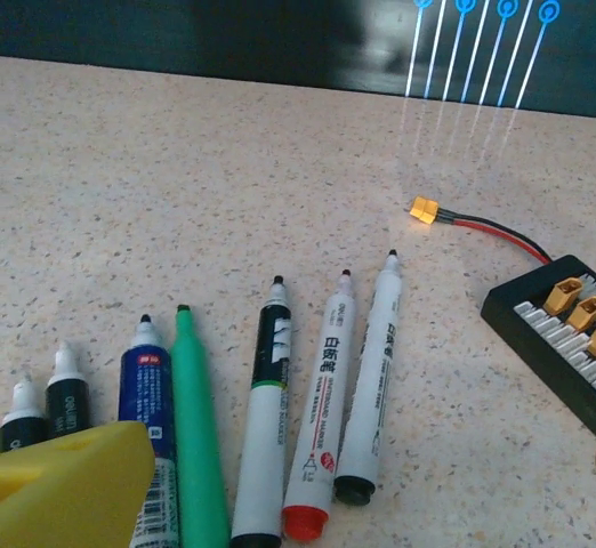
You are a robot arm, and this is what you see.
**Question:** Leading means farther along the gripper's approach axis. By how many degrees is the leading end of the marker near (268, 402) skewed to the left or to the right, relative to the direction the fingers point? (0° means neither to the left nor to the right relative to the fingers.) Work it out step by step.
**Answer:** Ends: upper (279, 276); lower (255, 547)
Axis, lower to upper (right, down, forward): x=0.04, y=-0.71, z=0.70
Fingers: x=0.14, y=-0.43, z=0.89
Result: left by 4 degrees

